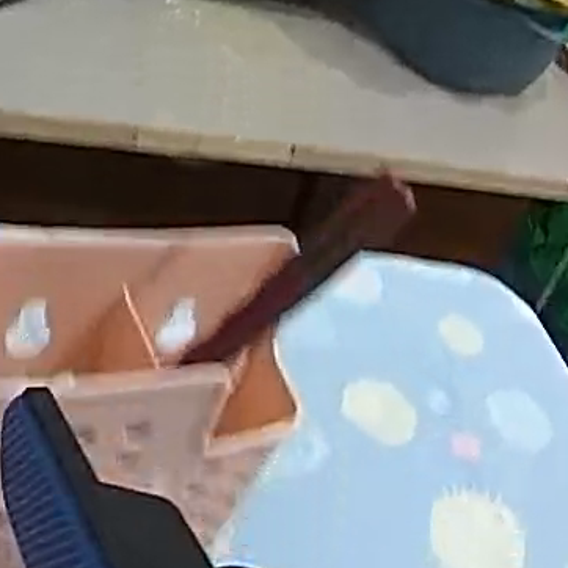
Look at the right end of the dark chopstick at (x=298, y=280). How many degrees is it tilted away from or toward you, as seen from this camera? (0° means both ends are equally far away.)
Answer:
toward by 16 degrees
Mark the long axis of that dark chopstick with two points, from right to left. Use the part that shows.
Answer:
(x=404, y=182) and (x=187, y=372)
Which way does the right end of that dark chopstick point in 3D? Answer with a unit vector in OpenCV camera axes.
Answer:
[0.74, -0.61, -0.29]
